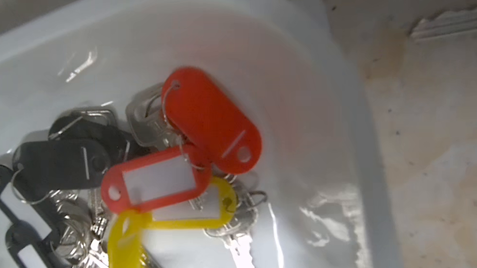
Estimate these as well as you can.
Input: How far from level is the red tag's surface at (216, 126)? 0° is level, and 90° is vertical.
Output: 8 degrees.
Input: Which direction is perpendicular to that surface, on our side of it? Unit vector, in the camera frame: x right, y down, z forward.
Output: (0.23, -0.05, -0.97)
